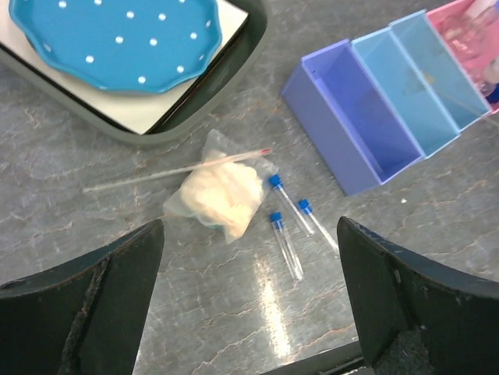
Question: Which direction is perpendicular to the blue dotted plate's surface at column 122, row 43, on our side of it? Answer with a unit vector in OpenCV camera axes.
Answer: x=0.34, y=-0.25, z=-0.91

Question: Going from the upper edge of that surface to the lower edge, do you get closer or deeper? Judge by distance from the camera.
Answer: Closer.

